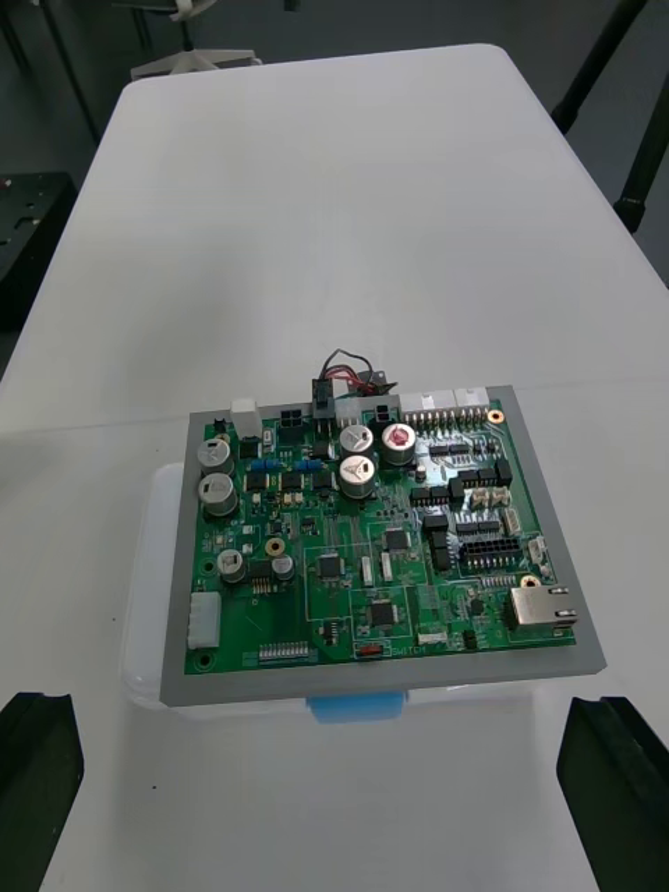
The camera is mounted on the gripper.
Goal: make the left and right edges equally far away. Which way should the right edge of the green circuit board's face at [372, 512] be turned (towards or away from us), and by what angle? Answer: 0°
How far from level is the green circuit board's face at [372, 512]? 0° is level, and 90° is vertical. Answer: 1°
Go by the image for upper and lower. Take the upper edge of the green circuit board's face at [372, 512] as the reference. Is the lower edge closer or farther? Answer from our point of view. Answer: closer
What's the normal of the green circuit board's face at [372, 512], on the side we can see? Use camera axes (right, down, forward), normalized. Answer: x=-0.06, y=-0.57, z=-0.82
